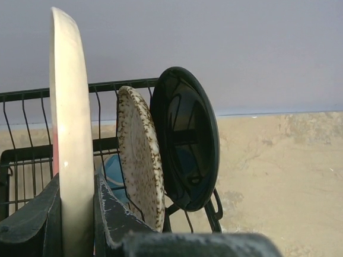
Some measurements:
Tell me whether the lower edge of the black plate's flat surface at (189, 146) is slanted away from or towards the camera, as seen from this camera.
Away
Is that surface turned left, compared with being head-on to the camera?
Yes
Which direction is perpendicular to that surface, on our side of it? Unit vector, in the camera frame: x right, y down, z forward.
[-0.87, 0.07, -0.49]
